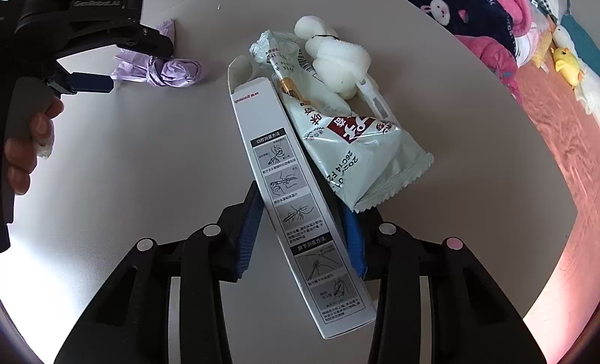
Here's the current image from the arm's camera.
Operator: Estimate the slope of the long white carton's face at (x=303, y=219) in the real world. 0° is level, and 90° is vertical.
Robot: 5°
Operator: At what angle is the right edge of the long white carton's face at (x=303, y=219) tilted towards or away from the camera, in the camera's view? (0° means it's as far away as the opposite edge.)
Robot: 7° towards
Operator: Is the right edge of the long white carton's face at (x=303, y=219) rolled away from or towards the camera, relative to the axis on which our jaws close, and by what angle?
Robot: 8° towards
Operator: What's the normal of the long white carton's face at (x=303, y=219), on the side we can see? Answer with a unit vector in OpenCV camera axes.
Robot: (-0.13, -0.21, -0.97)
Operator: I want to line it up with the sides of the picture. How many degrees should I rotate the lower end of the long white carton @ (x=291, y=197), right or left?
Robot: turn it 22° left
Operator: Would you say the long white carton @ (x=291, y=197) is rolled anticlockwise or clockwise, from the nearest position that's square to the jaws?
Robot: anticlockwise
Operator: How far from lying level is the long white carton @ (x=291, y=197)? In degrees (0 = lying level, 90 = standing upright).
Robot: 2°
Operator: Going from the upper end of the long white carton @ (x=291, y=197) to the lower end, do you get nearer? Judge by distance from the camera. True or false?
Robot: true
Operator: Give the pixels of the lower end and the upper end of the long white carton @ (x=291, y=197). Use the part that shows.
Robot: (x=350, y=330) and (x=240, y=56)
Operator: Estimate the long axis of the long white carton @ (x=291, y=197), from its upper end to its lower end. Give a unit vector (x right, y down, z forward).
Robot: (0.37, 0.90, -0.24)
